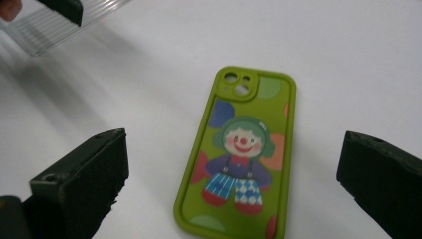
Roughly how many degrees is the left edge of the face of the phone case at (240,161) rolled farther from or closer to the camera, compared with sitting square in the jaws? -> farther from the camera by 5 deg
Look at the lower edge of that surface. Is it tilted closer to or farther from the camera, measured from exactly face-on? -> closer to the camera
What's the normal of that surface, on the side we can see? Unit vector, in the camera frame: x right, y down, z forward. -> [-0.08, -0.52, -0.85]
